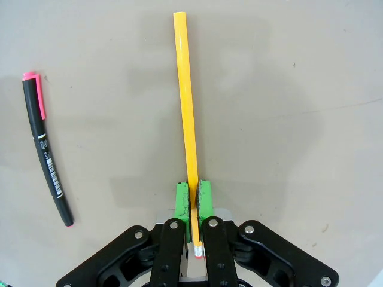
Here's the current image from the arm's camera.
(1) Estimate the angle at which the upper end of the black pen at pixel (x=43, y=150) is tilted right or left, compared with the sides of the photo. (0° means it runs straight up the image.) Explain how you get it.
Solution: Ends: upper (x=29, y=72); lower (x=70, y=226)
Result: left by 15°
